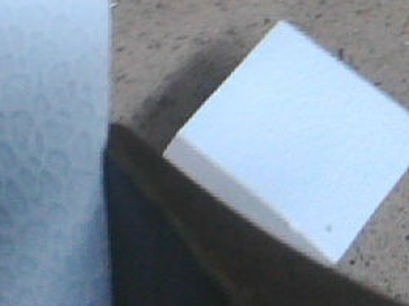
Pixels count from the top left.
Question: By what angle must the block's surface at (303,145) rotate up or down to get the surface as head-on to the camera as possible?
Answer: Turn it down by 22 degrees

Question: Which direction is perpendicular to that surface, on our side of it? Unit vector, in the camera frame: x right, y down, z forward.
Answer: [0.21, -0.34, -0.92]

